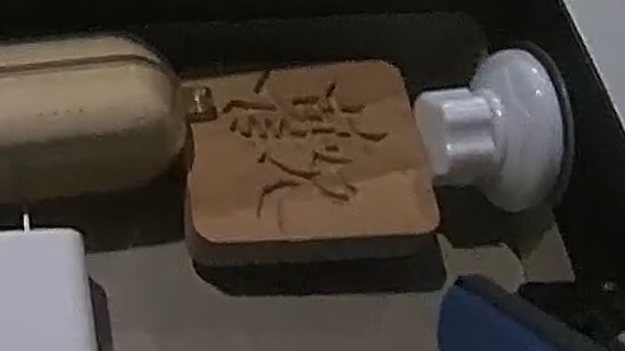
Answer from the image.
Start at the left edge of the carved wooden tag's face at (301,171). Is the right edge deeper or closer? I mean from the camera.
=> deeper
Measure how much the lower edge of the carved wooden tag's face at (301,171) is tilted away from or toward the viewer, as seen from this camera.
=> toward the viewer by 33°
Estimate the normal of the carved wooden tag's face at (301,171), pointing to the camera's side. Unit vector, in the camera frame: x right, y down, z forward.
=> x=0.24, y=-0.53, z=-0.82
